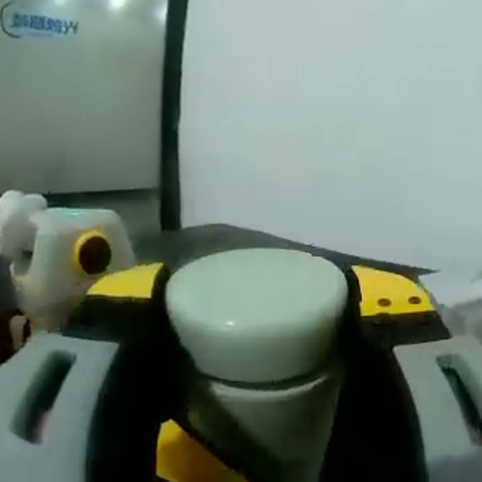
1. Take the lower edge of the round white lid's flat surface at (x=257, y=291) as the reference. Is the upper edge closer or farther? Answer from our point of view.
farther
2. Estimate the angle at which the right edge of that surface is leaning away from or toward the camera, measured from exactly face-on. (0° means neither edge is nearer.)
3 deg toward
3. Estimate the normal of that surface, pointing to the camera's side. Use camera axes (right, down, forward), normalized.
(-0.04, -0.90, -0.43)
